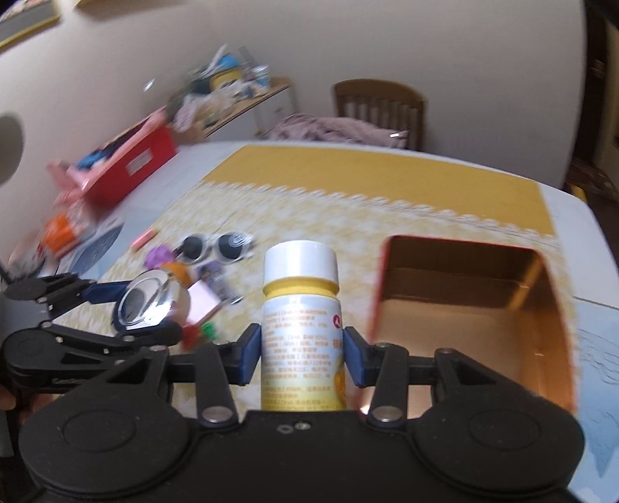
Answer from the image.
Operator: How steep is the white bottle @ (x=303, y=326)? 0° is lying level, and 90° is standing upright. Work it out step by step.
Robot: Ends: lower (x=304, y=411); upper (x=301, y=240)
Axis, upper to lower (right, down, forward): [0.03, 0.85, -0.52]
Up: [-0.16, -0.71, -0.69]
Result: 14°
